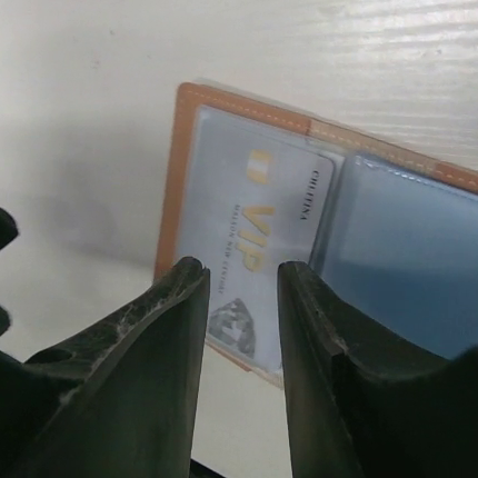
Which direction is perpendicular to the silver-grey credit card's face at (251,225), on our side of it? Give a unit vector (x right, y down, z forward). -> [-0.65, 0.19, -0.73]
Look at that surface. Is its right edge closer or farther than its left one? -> closer
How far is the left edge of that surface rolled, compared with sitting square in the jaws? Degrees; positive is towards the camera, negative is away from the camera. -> -40
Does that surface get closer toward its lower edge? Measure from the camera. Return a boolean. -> false
